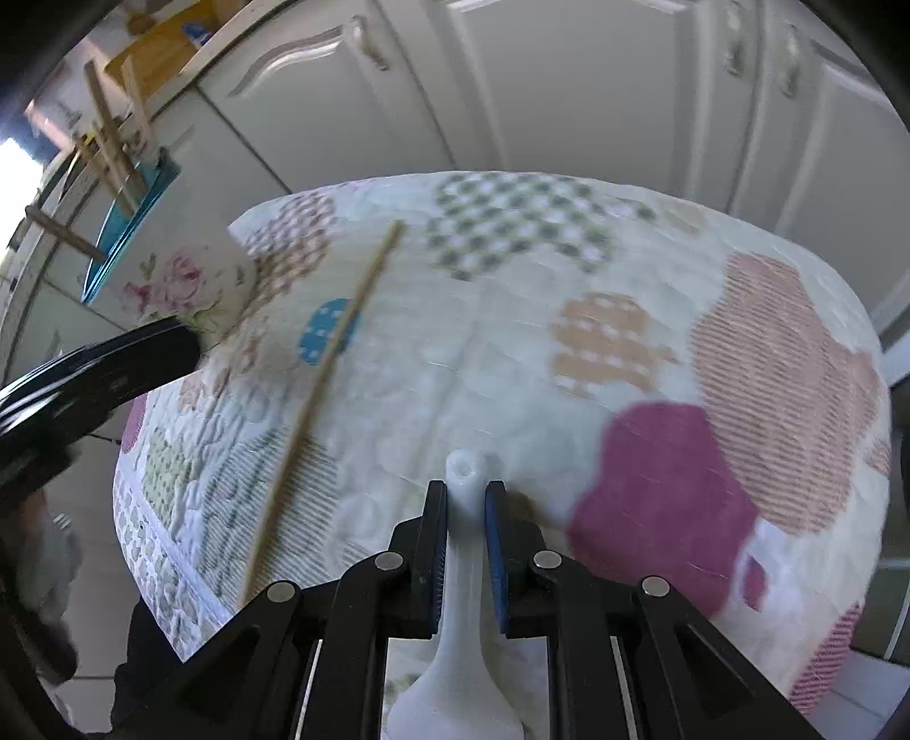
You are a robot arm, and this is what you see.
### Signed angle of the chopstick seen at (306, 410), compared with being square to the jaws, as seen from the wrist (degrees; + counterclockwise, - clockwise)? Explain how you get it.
Ends: upper (402, 222); lower (243, 610)
Axis, lower to upper (right, down, forward): [0.34, -0.89, 0.31]
Fingers: [0.01, -0.16, 0.99]
Result: -22

